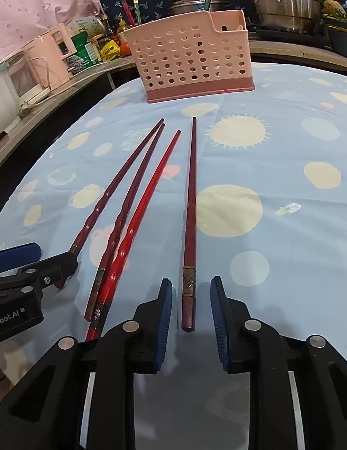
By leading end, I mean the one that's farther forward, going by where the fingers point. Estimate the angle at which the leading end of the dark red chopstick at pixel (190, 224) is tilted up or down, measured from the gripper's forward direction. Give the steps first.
Ends: upper (194, 117); lower (187, 332)
Axis, lower to upper (right, down, forward): x=0.07, y=-0.82, z=0.57
Fingers: x=0.08, y=-0.22, z=0.97
Result: 42° up

